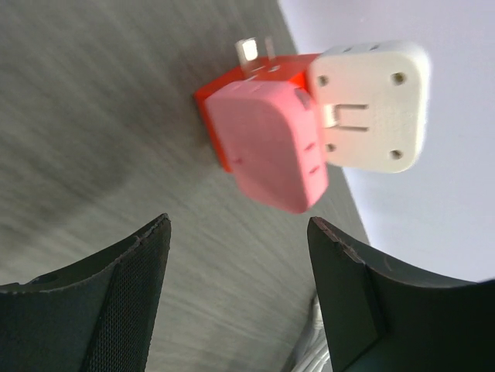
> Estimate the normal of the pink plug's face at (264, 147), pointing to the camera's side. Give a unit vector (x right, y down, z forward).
[-0.64, 0.58, -0.51]
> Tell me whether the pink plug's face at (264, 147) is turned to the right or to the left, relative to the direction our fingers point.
to the left
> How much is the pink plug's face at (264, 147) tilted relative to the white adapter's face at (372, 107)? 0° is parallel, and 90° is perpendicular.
3°
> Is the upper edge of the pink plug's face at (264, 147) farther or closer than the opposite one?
closer
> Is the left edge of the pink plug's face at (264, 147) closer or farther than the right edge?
farther
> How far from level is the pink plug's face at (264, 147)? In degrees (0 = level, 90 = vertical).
89°
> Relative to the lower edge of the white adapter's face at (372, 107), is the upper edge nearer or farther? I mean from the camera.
nearer
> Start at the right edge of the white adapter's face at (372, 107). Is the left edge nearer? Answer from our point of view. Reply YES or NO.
NO
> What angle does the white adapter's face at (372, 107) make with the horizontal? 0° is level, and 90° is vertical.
88°
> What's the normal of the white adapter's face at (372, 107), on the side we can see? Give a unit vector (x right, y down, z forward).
[-0.59, 0.60, -0.54]
